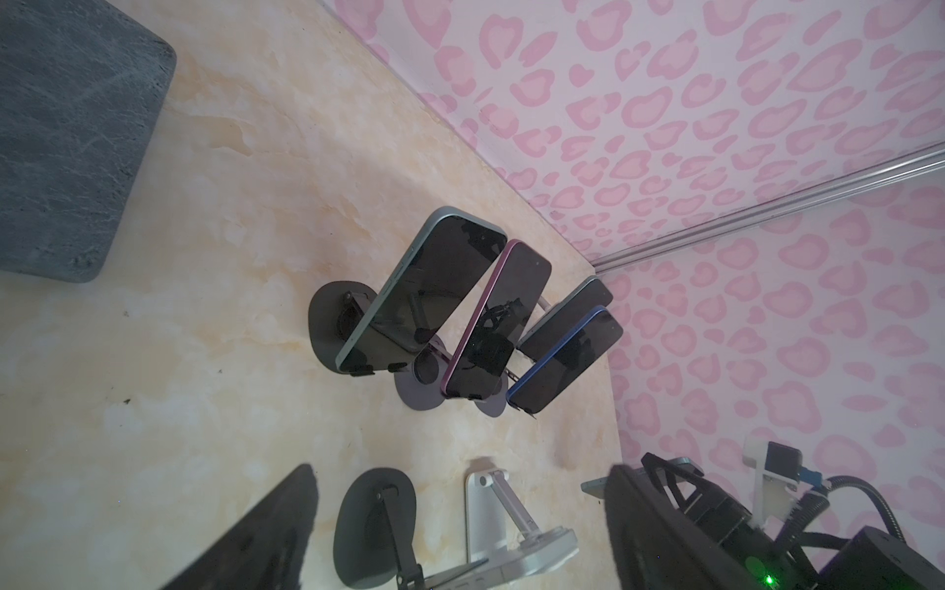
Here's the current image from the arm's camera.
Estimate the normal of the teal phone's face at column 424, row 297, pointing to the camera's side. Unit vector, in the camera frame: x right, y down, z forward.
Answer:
[0.48, 0.73, -0.49]
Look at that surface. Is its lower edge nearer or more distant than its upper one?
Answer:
more distant
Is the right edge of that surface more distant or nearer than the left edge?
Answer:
more distant
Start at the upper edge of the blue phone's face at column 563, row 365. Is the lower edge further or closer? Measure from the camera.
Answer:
further
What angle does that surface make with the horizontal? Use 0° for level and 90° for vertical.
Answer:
54°
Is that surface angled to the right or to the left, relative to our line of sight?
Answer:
to the right
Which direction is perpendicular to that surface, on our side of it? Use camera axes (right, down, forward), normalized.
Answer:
[0.35, 0.54, -0.76]
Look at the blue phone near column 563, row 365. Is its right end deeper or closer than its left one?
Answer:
closer
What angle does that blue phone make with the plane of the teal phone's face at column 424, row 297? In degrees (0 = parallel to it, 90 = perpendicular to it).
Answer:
6°
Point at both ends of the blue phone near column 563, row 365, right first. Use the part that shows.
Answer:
column 613, row 316 and column 515, row 412
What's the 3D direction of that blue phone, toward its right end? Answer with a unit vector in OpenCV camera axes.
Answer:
[0.68, -0.71, -0.20]
